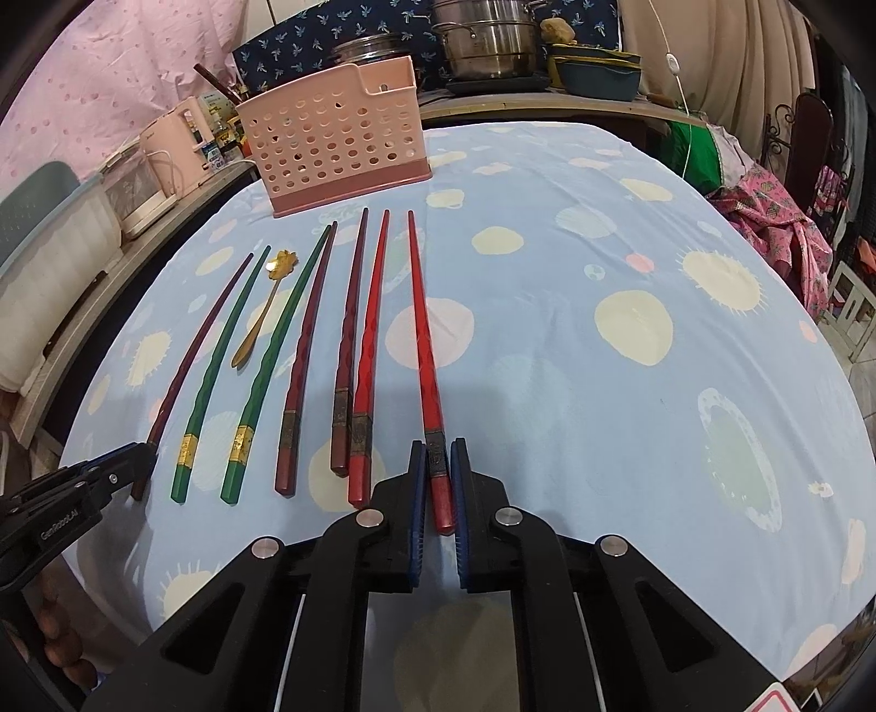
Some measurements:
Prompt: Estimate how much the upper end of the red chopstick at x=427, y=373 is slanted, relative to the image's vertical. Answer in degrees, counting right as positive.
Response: -6

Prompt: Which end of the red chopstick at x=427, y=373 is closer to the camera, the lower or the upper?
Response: lower

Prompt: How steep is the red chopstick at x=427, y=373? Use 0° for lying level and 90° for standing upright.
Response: 2 deg

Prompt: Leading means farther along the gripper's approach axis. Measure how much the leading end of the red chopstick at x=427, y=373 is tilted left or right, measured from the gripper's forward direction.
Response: 7 deg left

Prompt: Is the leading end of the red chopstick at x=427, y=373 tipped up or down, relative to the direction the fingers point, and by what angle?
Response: 34 deg up

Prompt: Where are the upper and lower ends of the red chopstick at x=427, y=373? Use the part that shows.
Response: x=411, y=210 and x=445, y=535

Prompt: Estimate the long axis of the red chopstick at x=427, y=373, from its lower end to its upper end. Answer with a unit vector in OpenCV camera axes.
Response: x=-0.10, y=-0.73, z=0.68

